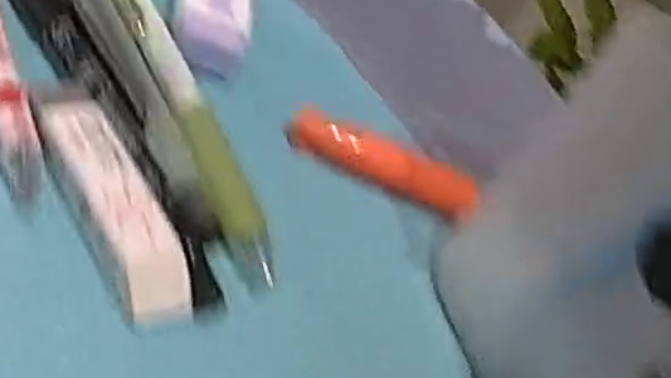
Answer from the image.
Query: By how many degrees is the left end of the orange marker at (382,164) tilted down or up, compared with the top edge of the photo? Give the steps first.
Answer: Ends: left (286,124); right (476,208)
Result: 24° up.
